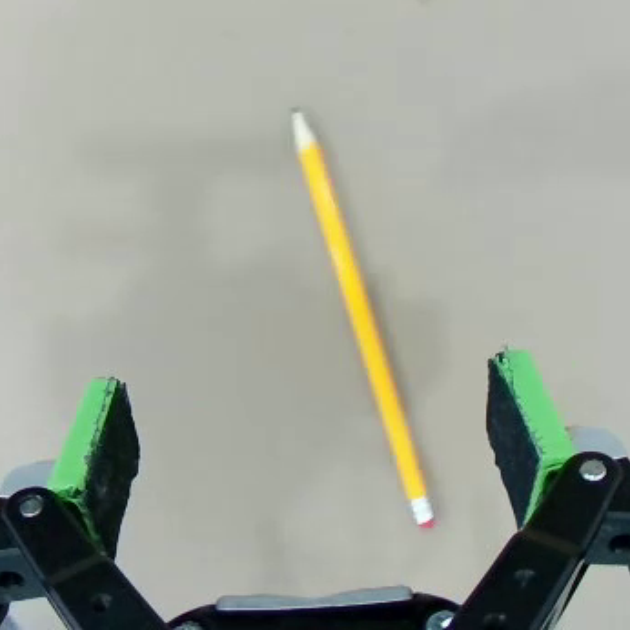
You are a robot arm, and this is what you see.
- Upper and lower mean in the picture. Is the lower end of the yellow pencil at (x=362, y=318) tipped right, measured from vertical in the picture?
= yes
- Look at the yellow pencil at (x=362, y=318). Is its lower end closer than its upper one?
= no
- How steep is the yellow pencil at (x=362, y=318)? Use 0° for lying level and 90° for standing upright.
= 0°
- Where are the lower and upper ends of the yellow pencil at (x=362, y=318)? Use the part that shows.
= (x=426, y=528) and (x=295, y=110)
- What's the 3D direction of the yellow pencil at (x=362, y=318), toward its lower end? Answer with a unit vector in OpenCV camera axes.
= x=0.30, y=0.93, z=0.23
